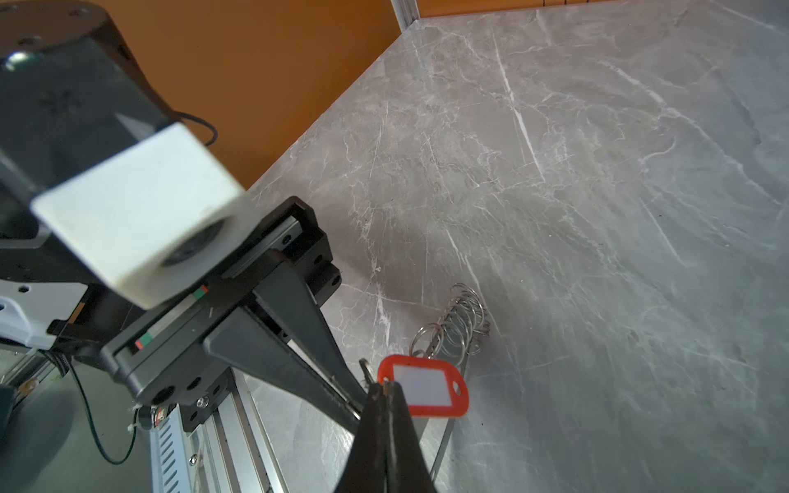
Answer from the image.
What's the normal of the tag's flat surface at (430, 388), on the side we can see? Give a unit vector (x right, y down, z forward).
x=0.54, y=-0.40, z=-0.74
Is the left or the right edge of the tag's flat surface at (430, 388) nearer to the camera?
Left.
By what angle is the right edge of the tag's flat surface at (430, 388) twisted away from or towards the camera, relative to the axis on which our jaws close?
31° away.
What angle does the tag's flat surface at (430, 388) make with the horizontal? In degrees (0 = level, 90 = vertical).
56°.
